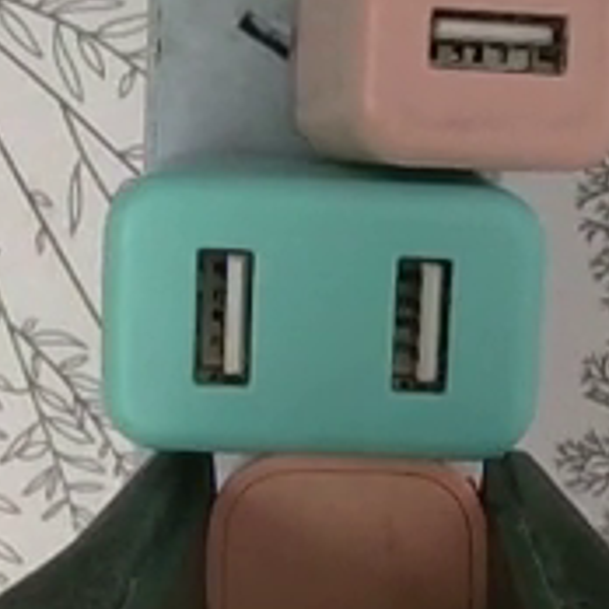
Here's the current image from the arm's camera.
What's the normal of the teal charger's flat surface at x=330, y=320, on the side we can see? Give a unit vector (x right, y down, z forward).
[0.02, 0.08, -1.00]
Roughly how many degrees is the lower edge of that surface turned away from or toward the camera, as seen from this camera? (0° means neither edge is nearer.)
5° away
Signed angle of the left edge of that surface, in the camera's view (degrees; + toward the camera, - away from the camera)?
2
